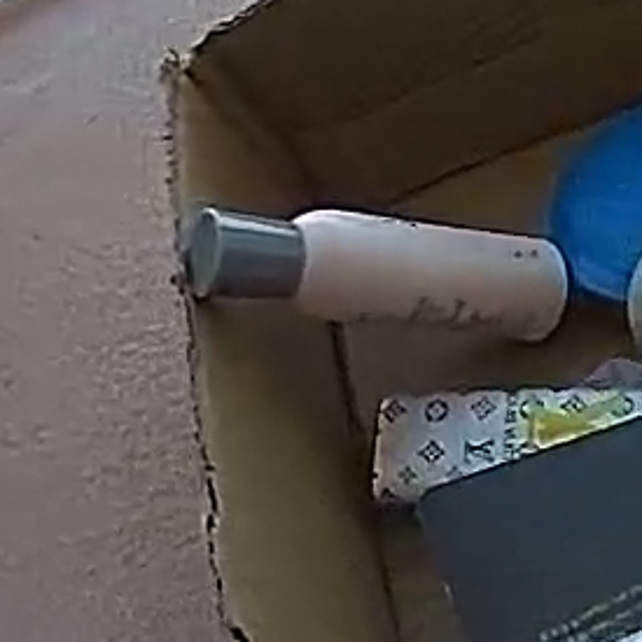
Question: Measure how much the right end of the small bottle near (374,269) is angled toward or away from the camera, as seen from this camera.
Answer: away from the camera by 24°

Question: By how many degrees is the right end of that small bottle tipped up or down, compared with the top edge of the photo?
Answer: down by 6°

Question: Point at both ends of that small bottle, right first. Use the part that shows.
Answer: (569,291) and (180,250)

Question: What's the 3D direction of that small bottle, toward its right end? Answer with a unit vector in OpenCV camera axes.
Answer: [0.92, 0.08, 0.38]

